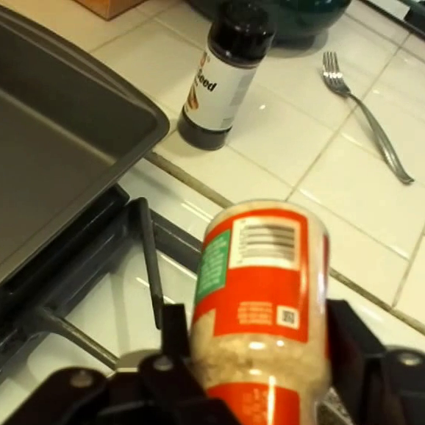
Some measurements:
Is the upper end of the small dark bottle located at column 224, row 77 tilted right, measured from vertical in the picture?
yes
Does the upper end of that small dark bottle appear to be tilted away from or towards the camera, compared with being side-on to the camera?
towards
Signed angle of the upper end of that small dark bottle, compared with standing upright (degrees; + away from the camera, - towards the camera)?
3
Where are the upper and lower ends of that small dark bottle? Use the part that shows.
column 256, row 2 and column 195, row 146
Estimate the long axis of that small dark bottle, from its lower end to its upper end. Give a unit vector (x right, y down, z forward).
(0.35, -0.67, -0.65)
